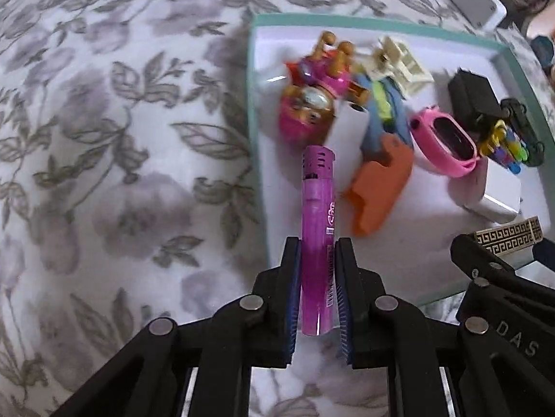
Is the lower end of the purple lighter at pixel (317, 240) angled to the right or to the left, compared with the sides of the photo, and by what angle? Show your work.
Ends: lower (315, 335); upper (319, 145)
Result: 1° left
